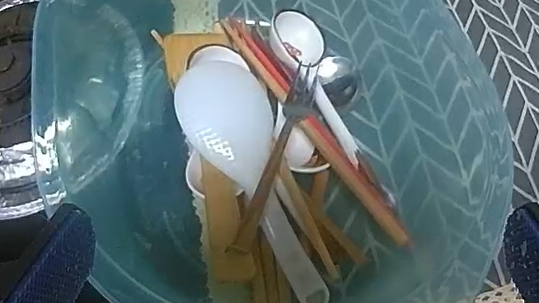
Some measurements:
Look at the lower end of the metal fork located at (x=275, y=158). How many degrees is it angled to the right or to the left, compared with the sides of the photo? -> to the left by 22°
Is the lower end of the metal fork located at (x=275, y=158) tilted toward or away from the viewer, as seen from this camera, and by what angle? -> toward the viewer by 40°
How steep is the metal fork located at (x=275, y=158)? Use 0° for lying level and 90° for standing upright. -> 12°
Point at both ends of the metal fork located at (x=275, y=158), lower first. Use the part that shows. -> (x=237, y=252) and (x=314, y=64)
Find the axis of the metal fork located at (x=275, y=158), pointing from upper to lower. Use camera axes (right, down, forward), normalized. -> (-0.31, 0.72, -0.62)
